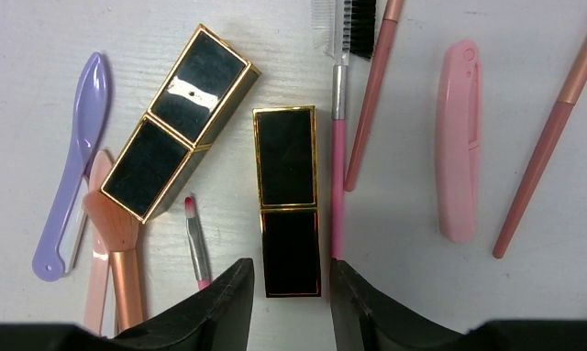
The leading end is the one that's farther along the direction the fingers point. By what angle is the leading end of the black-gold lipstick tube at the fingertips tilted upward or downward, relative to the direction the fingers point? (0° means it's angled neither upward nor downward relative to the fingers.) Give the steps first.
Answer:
Ends: upper (x=284, y=107); lower (x=295, y=296)
Axis, lower to upper (right, down, forward): [-0.06, -1.00, -0.06]
Fingers: [0.00, -0.68, 0.74]
Result: upward by 51°
